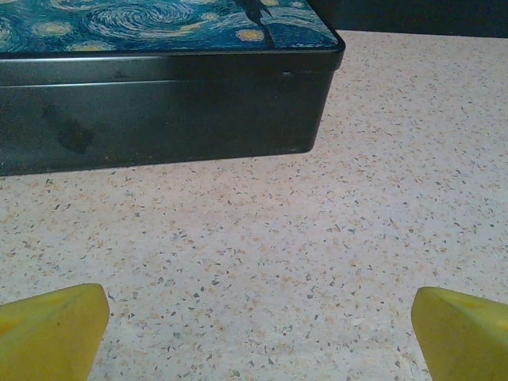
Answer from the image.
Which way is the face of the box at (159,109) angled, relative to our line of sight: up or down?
Down
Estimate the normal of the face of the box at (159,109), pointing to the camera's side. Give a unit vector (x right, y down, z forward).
[0.18, 0.76, -0.62]
